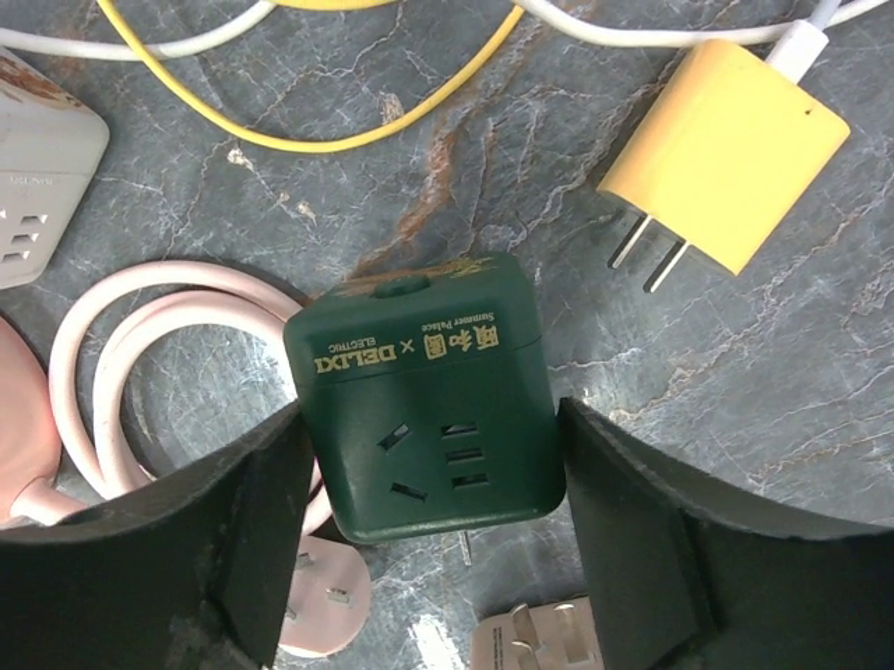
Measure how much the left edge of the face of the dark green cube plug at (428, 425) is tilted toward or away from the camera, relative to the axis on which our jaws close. Away by 3°.
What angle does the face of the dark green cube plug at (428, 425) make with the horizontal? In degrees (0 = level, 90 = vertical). 2°.
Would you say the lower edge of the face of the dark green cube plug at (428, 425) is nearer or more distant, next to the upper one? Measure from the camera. More distant.
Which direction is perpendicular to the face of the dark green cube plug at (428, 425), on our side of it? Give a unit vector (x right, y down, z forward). (-0.05, 0.21, -0.98)
